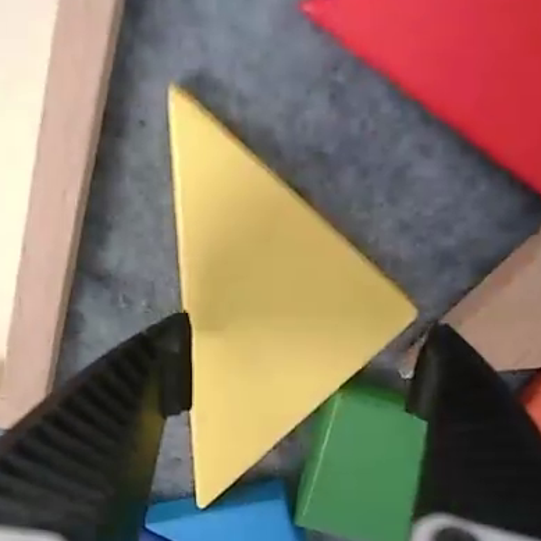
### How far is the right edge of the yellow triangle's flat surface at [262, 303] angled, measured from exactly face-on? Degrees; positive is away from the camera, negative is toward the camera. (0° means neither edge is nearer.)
2

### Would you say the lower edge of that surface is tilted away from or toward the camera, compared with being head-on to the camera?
away

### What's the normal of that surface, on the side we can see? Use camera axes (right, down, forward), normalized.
[0.04, 0.39, -0.92]

